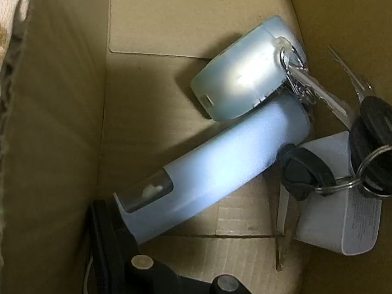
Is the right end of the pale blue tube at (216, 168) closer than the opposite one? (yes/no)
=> No.
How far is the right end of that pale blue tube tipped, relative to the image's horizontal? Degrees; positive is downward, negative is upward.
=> -34
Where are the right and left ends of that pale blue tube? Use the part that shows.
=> (300, 103) and (125, 224)
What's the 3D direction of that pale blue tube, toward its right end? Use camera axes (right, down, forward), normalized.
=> (0.82, -0.51, 0.27)
